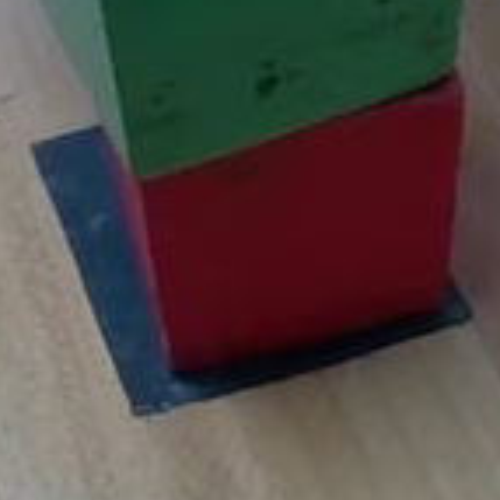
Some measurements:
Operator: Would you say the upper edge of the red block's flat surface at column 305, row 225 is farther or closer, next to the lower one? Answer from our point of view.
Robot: closer
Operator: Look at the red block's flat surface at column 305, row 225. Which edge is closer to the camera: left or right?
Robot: the left edge
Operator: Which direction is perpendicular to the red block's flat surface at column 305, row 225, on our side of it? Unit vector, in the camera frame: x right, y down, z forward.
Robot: [0.26, 0.69, -0.68]
